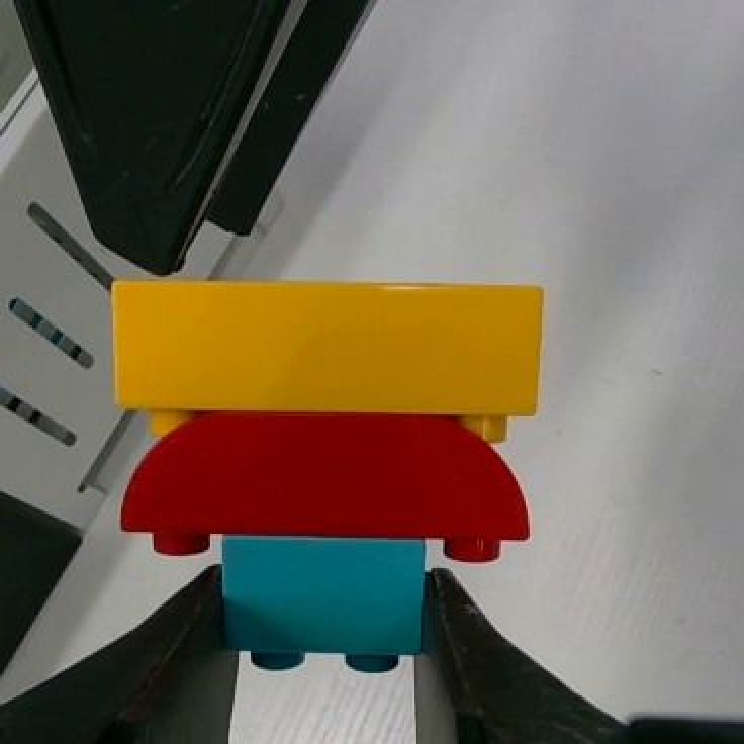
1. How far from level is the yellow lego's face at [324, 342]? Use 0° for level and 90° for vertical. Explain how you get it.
Normal (right, down, forward): (0.00, -0.02, -1.00)
Up: (-0.28, -0.46, -0.84)
Result: 32°
